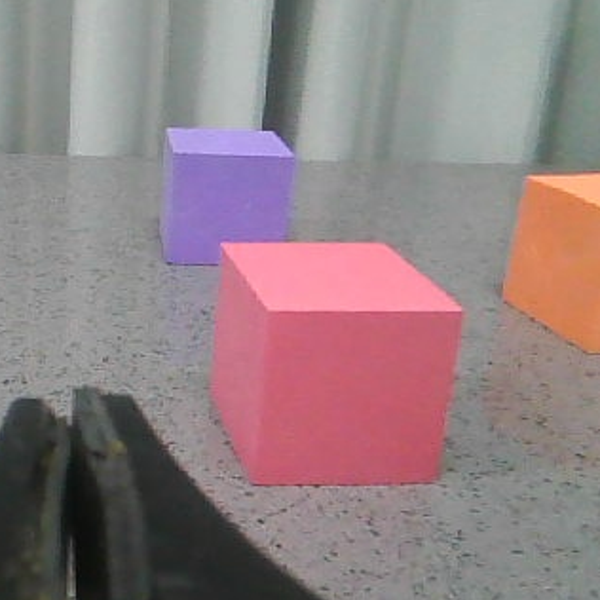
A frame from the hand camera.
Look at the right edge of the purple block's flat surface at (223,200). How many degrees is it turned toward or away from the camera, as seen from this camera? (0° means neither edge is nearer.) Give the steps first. Normal (right, down, forward): (0.21, 0.40, -0.89)
Result: 9 degrees away
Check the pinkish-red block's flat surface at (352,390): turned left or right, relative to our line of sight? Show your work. Normal (right, down, forward): (0.28, 0.39, -0.88)
Result: Right
